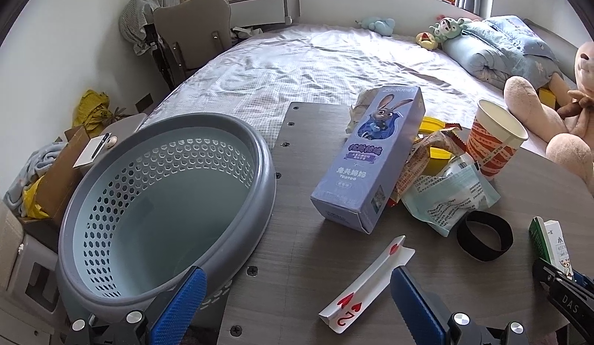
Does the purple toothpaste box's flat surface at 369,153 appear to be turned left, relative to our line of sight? yes
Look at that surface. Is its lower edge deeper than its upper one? no
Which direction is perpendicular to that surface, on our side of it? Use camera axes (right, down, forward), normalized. x=-0.50, y=-0.63, z=-0.60
